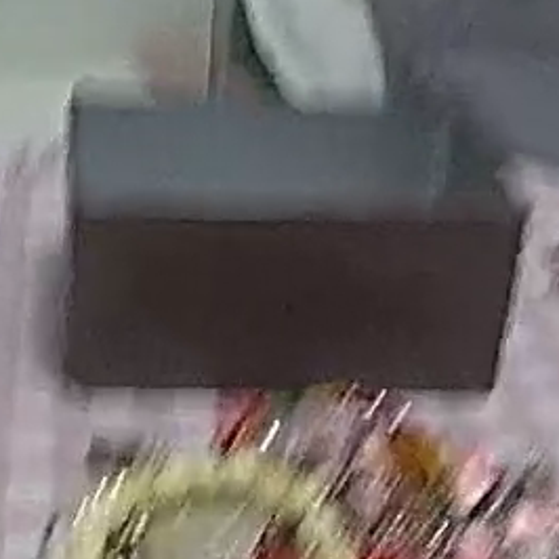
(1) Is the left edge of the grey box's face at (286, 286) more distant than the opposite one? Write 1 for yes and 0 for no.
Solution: 0
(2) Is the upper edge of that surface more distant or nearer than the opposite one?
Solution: nearer
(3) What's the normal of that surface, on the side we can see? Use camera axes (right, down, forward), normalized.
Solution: x=0.16, y=0.46, z=-0.88
